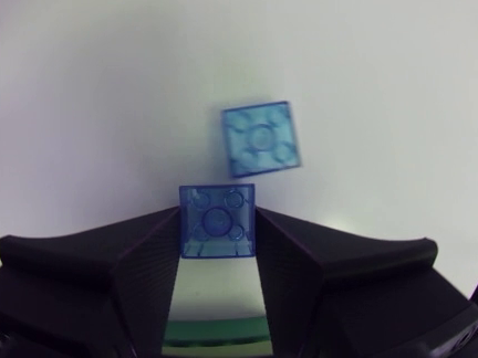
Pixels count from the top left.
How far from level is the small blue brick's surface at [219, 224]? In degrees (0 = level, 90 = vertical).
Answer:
1°
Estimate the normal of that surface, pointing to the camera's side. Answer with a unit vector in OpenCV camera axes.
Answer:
x=0.04, y=-0.02, z=-1.00
